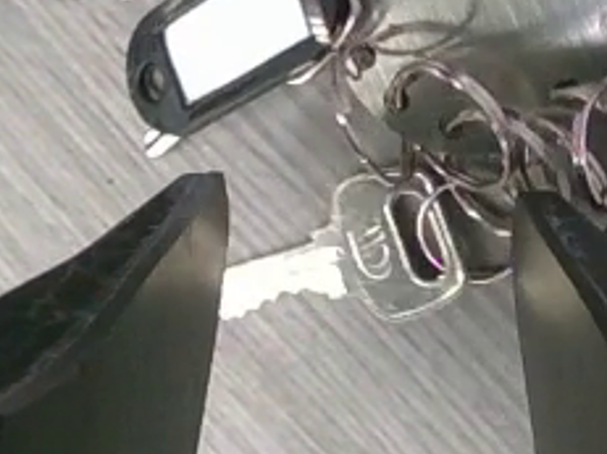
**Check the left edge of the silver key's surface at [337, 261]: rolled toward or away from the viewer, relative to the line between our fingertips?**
away

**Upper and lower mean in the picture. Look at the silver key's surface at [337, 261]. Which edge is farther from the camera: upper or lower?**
lower

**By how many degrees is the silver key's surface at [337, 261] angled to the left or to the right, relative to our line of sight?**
26° left

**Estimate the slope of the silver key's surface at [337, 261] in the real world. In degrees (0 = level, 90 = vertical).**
1°

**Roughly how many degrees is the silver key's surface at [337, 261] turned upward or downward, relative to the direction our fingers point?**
37° up

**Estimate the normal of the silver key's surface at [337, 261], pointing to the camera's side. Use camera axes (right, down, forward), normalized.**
[-0.44, 0.33, -0.84]

